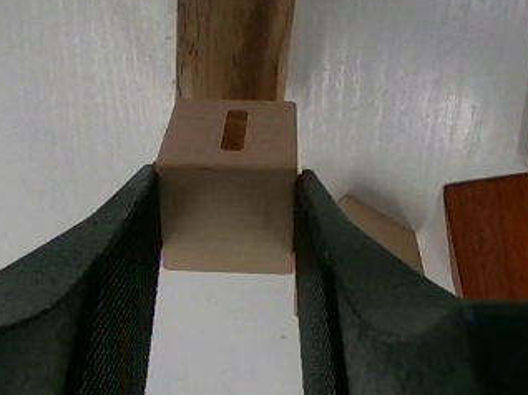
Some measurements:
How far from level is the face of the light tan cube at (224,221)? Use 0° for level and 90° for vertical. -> 5 degrees.
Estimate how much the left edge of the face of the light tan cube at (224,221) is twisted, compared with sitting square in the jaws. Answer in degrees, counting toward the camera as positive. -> -3
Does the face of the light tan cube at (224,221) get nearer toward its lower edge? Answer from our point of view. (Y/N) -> N
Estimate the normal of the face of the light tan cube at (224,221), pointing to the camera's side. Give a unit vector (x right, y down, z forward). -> (-0.05, 0.56, -0.83)
